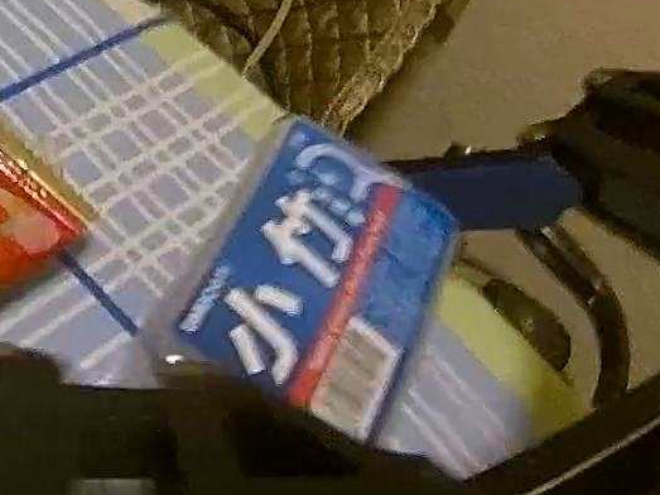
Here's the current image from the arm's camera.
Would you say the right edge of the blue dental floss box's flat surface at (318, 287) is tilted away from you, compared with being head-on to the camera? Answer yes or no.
Yes
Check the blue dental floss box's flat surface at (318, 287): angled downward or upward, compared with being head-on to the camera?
Up
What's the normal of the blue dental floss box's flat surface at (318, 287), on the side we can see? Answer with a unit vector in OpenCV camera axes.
[0.45, -0.58, -0.68]
